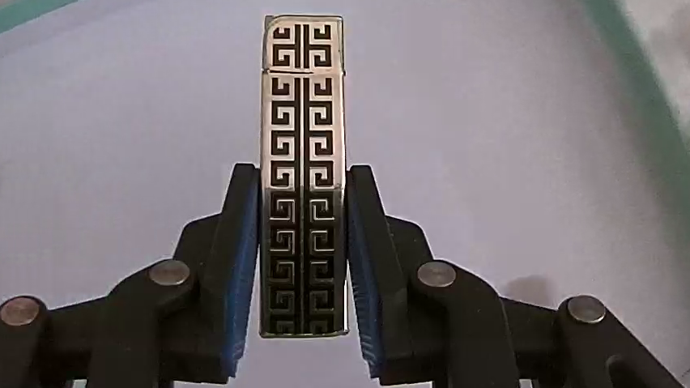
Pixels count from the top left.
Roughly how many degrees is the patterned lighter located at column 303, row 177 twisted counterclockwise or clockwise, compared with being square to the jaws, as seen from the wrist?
0 deg.
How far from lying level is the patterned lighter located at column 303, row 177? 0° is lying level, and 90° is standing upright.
4 deg.
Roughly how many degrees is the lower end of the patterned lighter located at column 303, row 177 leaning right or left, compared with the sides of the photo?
0 deg.
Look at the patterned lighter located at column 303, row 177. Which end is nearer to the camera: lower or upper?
Lower.
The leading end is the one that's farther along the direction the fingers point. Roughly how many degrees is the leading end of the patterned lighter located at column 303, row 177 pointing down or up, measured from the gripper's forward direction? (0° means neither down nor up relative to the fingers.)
53 deg up.
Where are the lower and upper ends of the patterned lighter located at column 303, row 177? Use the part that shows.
column 303, row 336 and column 302, row 16
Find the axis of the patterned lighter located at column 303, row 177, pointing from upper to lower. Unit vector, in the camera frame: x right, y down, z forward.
(0.02, 1.00, -0.09)
